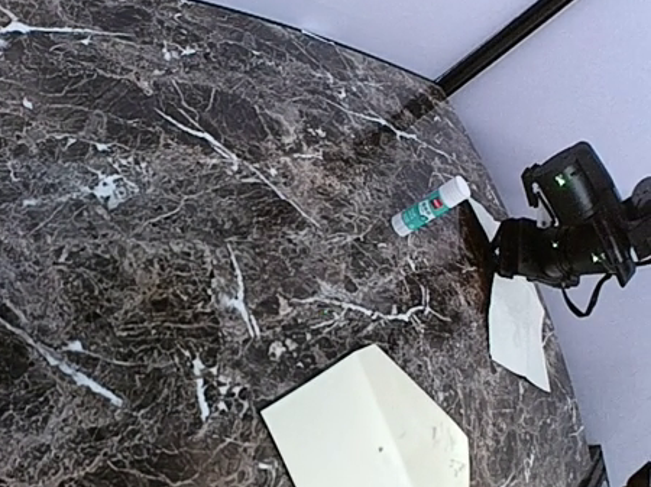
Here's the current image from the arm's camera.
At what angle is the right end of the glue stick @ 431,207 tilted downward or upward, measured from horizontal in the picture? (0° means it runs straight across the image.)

up by 33°

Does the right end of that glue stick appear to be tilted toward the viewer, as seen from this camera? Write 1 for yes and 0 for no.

1

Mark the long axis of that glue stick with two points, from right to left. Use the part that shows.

467,183 and 394,230

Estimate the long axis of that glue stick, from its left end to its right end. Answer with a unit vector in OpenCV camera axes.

x=0.67, y=-0.44, z=-0.60

